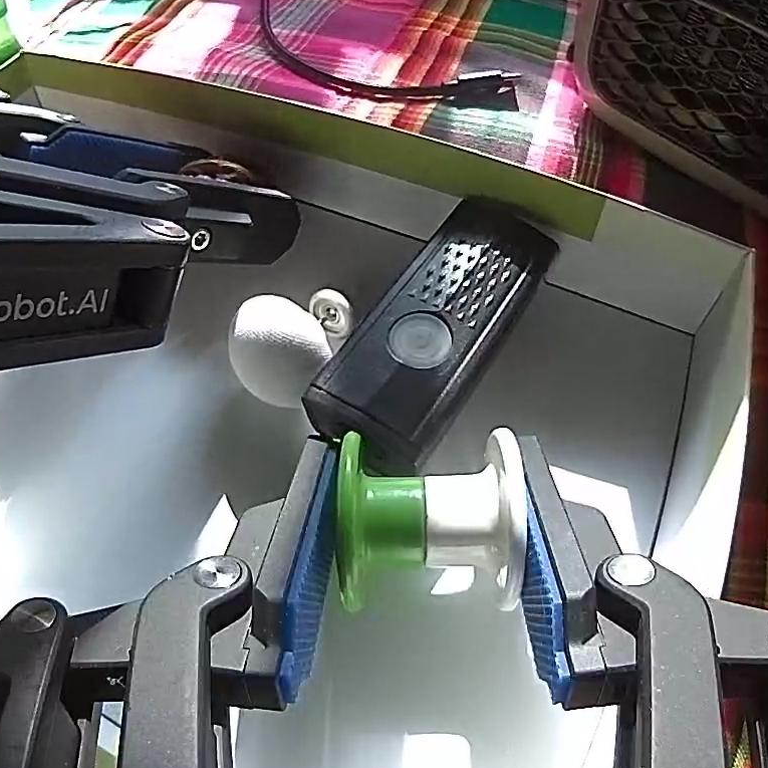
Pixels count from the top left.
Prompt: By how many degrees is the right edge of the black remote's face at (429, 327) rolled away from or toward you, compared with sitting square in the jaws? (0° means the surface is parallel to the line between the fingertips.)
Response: 0°

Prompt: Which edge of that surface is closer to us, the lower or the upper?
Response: Lower

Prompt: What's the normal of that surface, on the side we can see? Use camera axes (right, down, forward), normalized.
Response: (-0.04, -0.46, -0.89)

